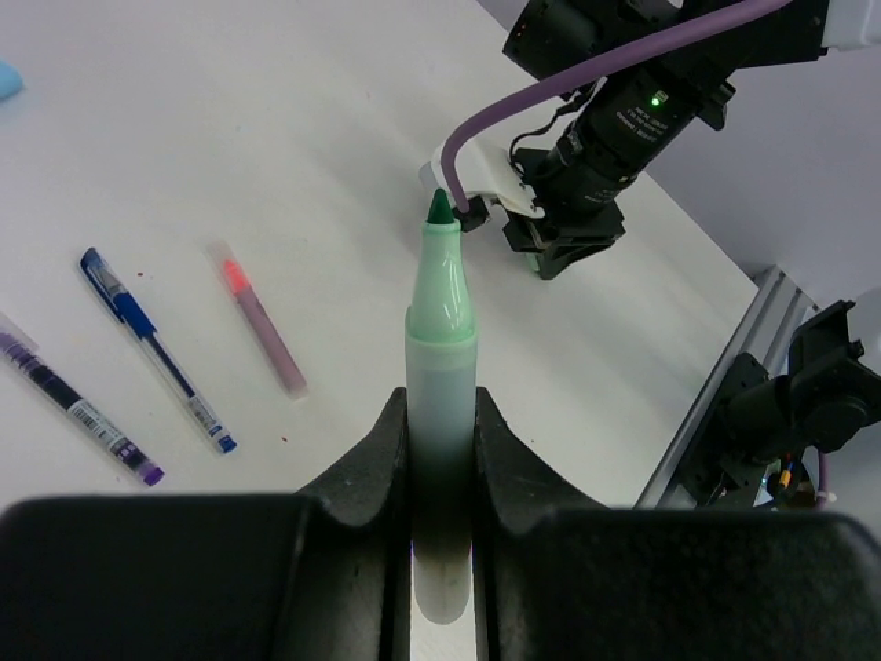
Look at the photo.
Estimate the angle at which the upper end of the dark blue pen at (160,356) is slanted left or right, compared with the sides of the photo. 36° left
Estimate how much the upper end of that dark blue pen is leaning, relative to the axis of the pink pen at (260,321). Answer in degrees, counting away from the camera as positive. -3
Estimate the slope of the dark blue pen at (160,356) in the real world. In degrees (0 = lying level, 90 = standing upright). 1°
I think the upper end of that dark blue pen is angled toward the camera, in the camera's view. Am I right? nope
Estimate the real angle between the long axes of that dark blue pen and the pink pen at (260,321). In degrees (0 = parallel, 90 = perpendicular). 8°
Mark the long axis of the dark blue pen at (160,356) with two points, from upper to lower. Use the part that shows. (83,251) and (230,451)
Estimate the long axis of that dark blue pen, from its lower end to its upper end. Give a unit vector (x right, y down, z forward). [-0.63, -0.77, 0.11]
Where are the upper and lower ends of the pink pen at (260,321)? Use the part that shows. (215,243) and (302,396)
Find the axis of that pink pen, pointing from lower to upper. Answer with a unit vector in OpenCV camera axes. [-0.54, -0.82, 0.22]
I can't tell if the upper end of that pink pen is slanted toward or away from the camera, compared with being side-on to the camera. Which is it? away
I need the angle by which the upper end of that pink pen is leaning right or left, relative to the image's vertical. 30° left
